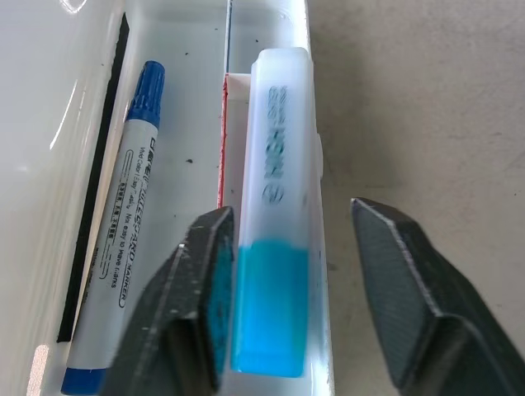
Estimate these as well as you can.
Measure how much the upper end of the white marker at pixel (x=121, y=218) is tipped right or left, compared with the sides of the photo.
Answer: right by 12 deg
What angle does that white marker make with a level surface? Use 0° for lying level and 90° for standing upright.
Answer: 2 deg
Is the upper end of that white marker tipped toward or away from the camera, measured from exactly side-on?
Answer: away from the camera
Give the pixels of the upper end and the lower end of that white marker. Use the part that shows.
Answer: (x=156, y=62) and (x=84, y=394)
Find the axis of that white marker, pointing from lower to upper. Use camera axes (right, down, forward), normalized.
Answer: (0.08, -0.95, 0.30)
